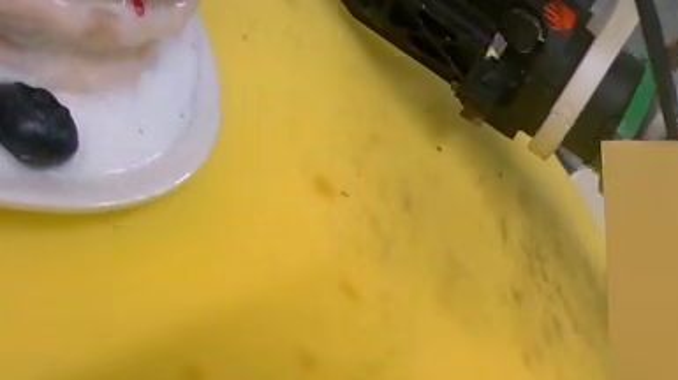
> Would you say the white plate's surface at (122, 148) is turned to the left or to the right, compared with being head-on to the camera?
to the right
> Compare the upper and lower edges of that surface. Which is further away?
the upper edge
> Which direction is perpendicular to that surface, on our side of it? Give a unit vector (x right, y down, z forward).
x=0.80, y=-0.31, z=-0.52
